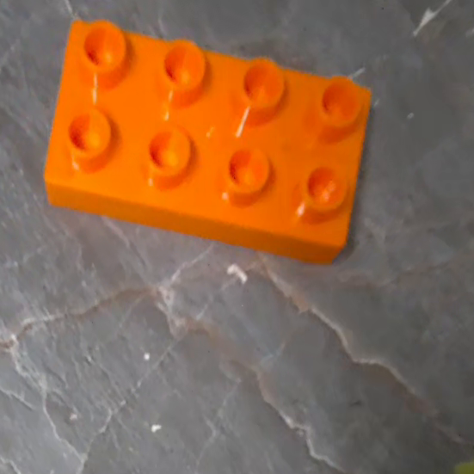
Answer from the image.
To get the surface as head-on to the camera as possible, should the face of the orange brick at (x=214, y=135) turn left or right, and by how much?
turn it 10° left
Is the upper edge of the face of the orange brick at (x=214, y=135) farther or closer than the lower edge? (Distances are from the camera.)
farther
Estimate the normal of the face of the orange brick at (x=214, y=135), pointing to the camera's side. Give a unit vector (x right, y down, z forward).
x=0.19, y=-0.44, z=-0.88
